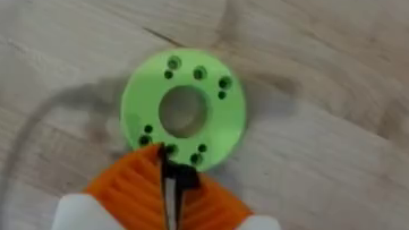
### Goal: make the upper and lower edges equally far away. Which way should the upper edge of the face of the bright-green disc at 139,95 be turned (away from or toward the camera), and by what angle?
turn it toward the camera by 2 deg

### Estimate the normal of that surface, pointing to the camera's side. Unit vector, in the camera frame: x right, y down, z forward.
(0.22, 0.01, -0.97)

